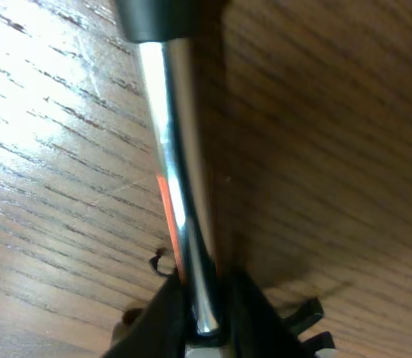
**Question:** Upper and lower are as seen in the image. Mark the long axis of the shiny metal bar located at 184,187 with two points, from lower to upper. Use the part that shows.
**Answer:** 206,336 and 162,40

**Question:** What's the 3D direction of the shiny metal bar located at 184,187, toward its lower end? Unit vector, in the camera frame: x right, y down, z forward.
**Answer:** (0.10, 0.87, 0.48)

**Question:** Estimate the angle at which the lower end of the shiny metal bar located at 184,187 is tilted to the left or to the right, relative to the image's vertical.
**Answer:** 9° right.

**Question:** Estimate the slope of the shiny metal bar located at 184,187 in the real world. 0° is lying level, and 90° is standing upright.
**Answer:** 6°.

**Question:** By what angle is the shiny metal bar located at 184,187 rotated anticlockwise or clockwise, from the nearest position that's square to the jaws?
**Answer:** 6° anticlockwise.

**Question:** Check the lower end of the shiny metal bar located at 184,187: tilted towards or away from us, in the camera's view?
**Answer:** Away.

